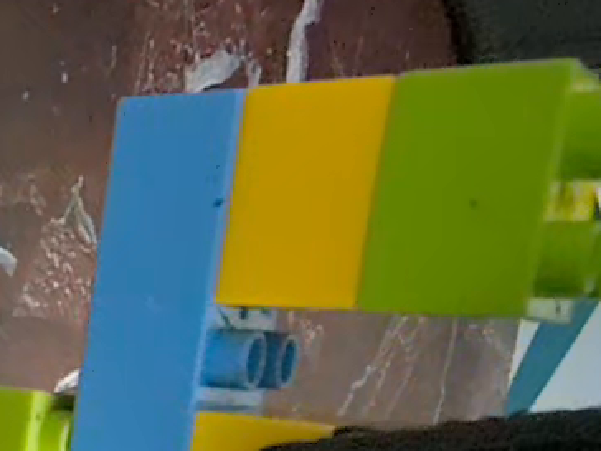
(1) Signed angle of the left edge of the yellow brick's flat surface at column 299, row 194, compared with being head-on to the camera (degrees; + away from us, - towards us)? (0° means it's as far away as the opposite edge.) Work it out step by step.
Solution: Normal (right, down, forward): x=-0.08, y=-0.08, z=-0.99
Result: 5
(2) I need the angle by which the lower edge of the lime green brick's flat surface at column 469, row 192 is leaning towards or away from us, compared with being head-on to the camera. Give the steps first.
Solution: Normal (right, down, forward): x=-0.13, y=-0.05, z=-0.99
Result: towards by 3 degrees
